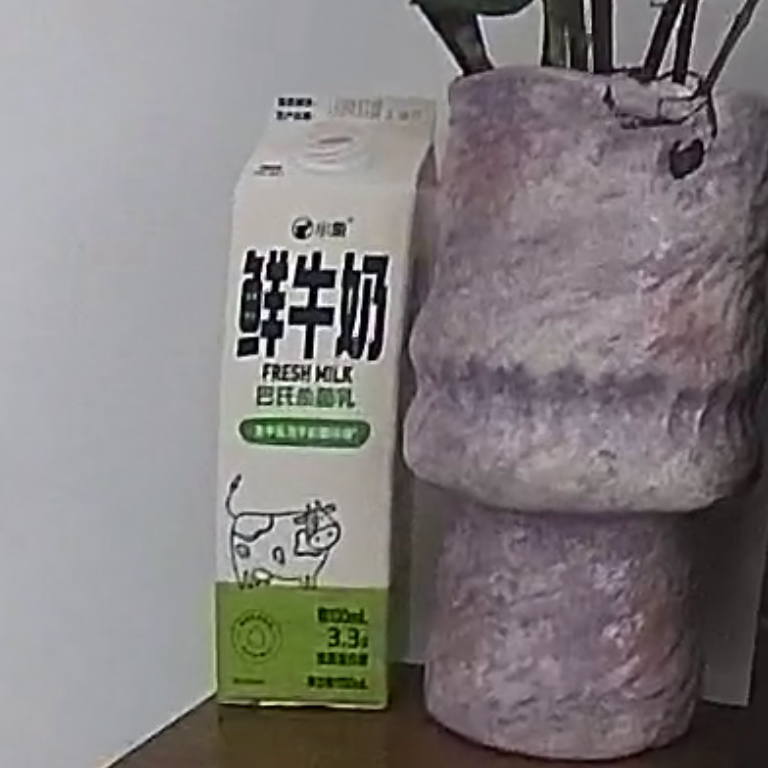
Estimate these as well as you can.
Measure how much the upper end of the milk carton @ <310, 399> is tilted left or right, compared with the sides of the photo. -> Right by 3 deg.
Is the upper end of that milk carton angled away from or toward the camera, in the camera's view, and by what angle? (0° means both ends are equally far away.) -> Toward the camera by 6 deg.
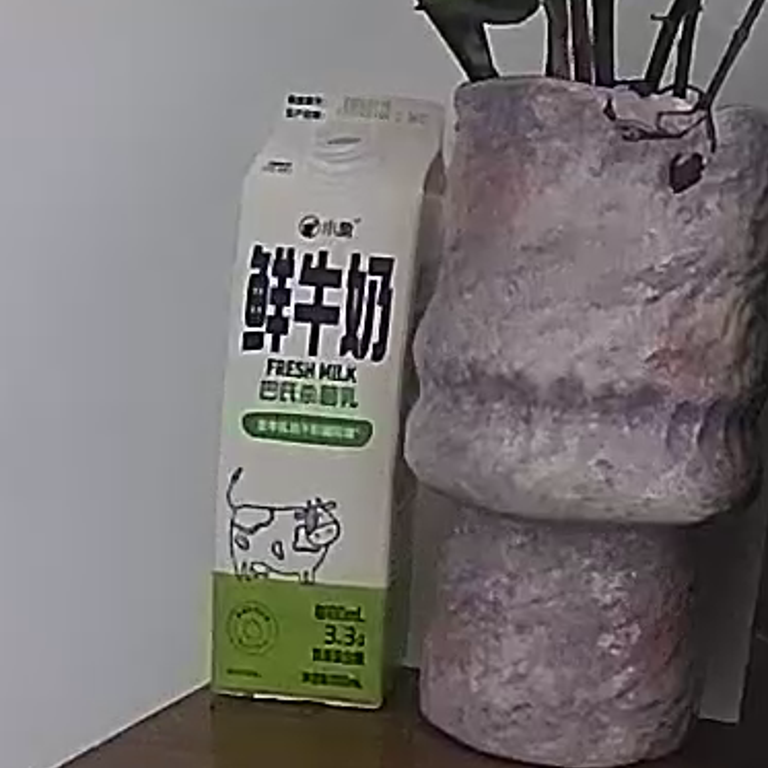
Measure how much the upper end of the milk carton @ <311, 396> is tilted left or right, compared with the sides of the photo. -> Right by 5 deg.
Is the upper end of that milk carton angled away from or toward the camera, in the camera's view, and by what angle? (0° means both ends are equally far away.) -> Toward the camera by 6 deg.
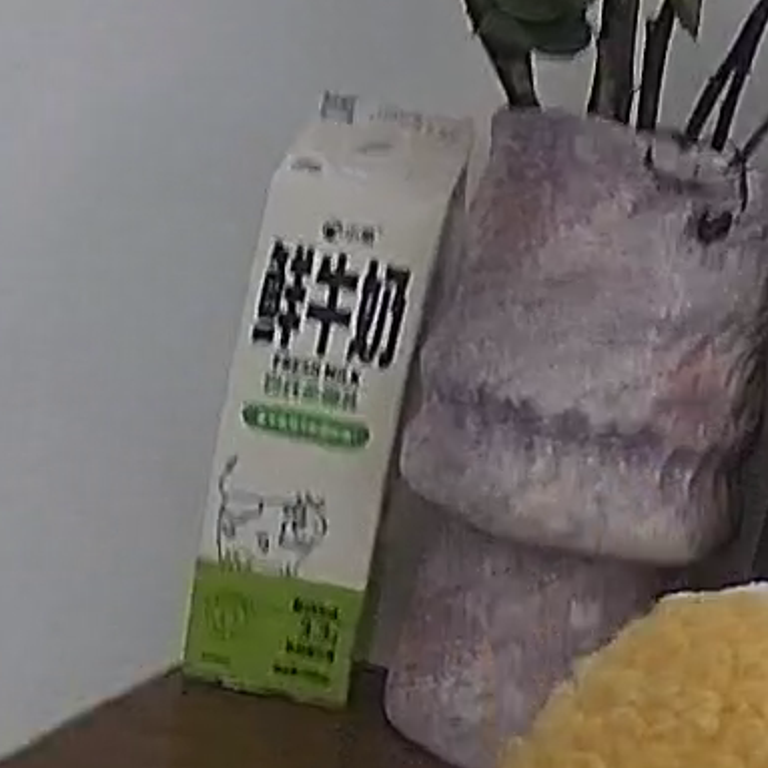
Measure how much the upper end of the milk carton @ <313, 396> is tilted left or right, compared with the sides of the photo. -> Right by 12 deg.
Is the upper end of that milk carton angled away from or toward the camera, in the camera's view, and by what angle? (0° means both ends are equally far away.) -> Toward the camera by 8 deg.
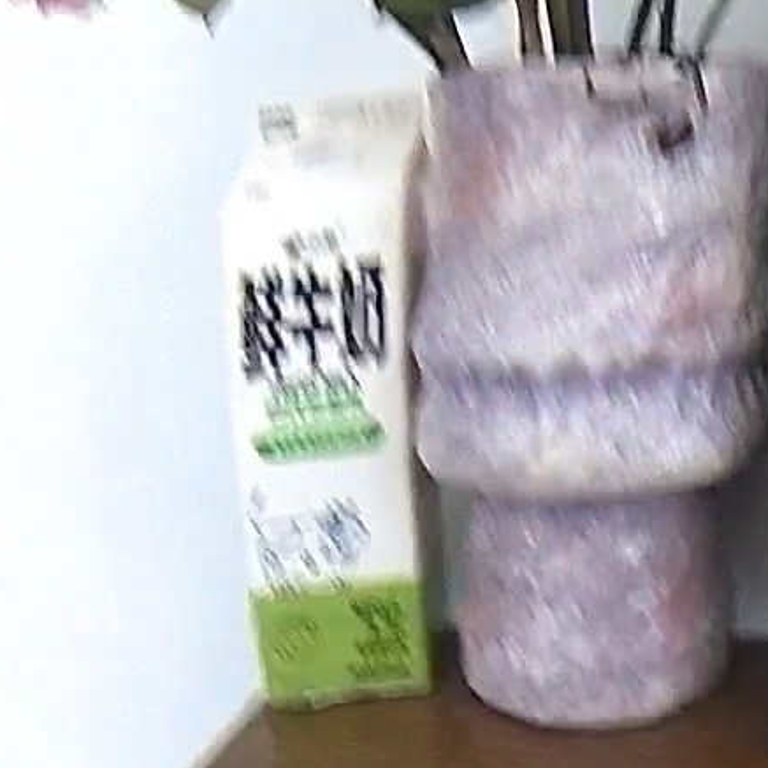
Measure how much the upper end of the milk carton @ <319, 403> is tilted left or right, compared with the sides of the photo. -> Left by 5 deg.
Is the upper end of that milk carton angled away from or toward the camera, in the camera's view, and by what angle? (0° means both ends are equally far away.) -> Toward the camera by 11 deg.
